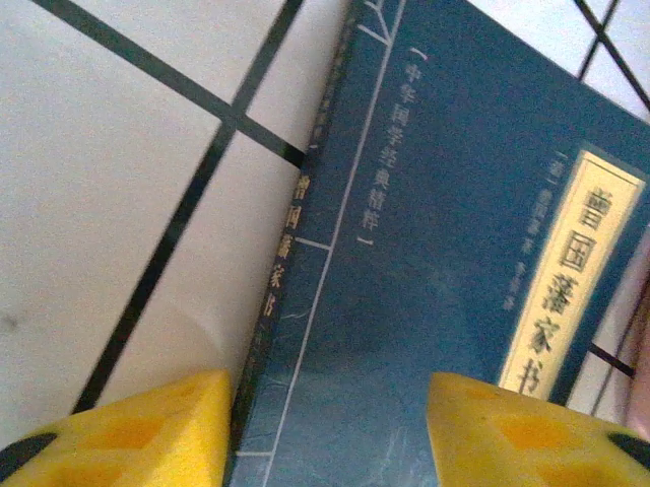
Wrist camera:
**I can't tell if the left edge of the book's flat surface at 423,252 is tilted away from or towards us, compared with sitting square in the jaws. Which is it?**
towards us

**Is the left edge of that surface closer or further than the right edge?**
closer

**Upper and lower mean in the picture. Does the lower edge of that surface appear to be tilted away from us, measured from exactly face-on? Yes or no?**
yes

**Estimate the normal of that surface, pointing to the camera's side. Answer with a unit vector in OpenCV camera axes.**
x=0.42, y=0.14, z=-0.90

